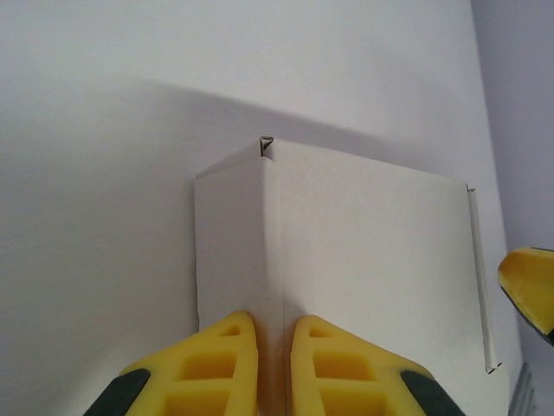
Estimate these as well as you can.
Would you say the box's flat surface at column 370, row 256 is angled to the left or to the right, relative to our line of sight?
right
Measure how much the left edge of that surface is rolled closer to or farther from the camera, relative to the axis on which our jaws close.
closer by 43 deg
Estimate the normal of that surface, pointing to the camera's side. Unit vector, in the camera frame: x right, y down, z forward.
[0.67, -0.12, -0.73]
